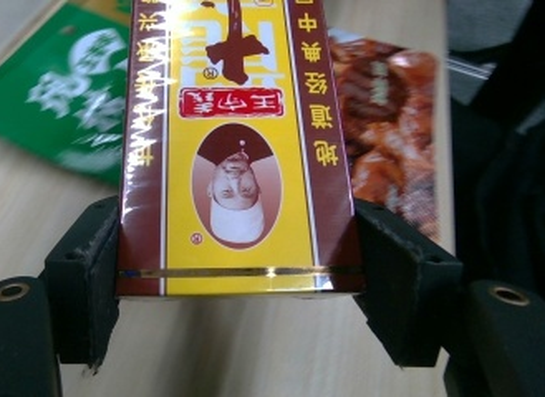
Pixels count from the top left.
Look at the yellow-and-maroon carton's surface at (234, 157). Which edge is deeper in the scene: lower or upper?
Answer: upper
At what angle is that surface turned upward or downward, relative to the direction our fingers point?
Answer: 36° up
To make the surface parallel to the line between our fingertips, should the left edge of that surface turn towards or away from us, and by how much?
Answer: 0°
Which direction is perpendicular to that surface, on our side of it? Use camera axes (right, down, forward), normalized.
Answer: (0.19, -0.32, -0.93)
